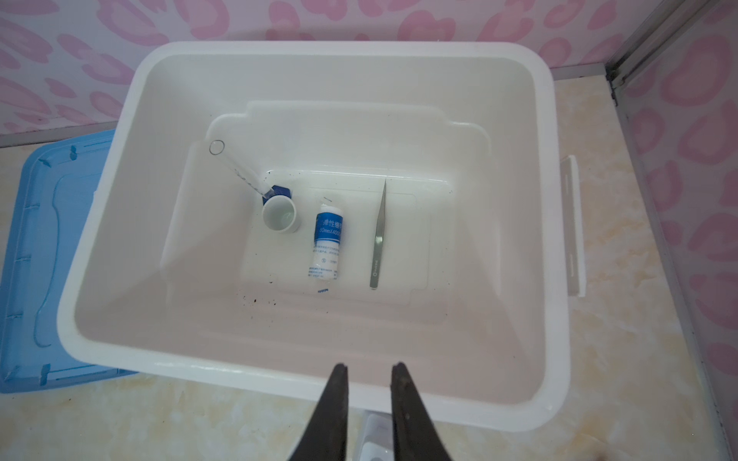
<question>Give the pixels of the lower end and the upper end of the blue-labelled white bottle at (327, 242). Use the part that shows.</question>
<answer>(321, 279) and (332, 205)</answer>
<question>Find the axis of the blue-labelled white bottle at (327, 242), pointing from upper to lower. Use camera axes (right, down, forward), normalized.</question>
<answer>(-0.11, 0.97, -0.23)</answer>
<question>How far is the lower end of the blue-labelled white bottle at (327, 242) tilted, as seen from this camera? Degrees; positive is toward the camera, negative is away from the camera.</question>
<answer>10</answer>
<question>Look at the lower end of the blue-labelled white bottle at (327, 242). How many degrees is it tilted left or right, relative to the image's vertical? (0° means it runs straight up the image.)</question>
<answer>8 degrees left</answer>
